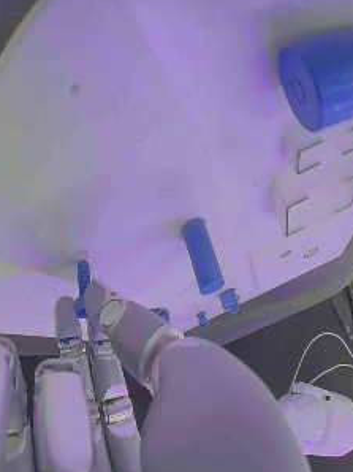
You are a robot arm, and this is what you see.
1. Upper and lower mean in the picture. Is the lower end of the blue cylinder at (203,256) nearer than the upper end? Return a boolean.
true
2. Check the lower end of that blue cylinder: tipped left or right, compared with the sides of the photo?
right
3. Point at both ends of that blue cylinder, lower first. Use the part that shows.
(215,291) and (190,220)
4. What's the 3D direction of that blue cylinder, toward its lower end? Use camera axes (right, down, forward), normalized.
(0.29, 0.73, -0.62)
